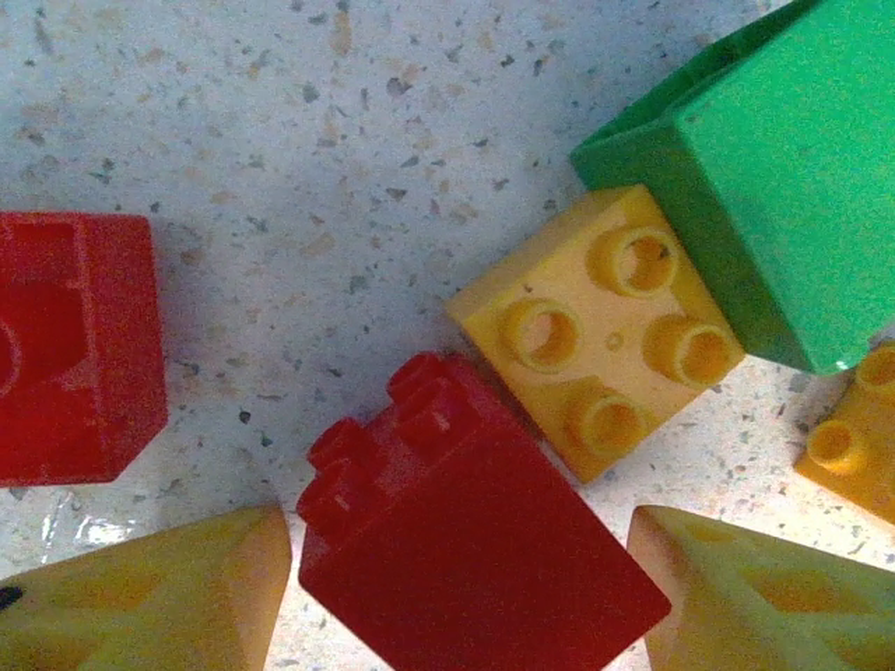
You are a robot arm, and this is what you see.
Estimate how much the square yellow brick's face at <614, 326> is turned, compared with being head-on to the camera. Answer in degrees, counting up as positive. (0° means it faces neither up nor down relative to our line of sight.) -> -10
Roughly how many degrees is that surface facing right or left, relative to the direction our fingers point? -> 8° right
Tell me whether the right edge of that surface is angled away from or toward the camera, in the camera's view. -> away
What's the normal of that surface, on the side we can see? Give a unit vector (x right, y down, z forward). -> x=0.12, y=0.18, z=-0.98
